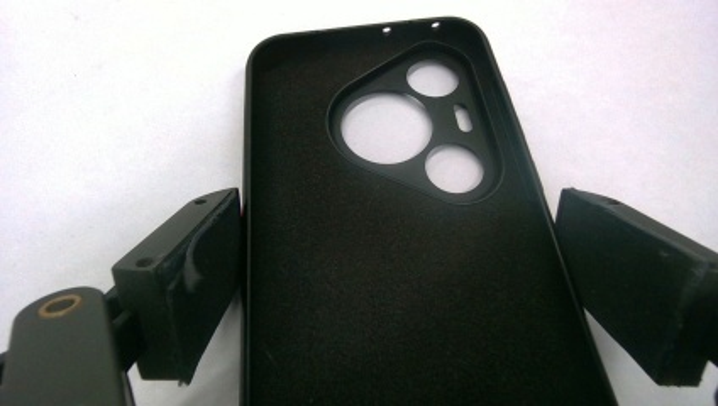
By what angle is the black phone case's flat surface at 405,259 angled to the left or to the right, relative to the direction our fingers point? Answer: 2 degrees left
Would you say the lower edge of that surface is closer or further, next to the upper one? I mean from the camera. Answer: closer
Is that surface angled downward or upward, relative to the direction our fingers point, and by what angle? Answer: 43 degrees up
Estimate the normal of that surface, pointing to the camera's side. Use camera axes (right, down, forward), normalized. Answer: [-0.02, -0.43, -0.90]
